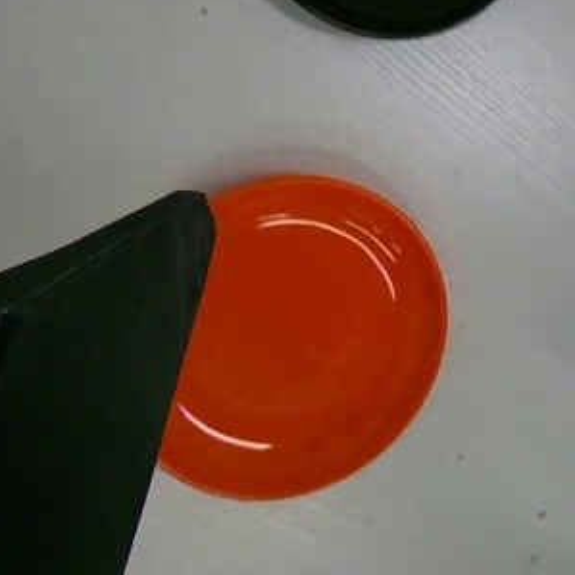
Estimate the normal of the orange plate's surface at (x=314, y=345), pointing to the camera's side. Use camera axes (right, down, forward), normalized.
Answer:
x=0.22, y=0.30, z=-0.93
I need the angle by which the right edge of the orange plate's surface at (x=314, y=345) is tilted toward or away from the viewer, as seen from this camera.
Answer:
16 deg away from the viewer.
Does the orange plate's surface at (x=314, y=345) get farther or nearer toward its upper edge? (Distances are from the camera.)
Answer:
Nearer.
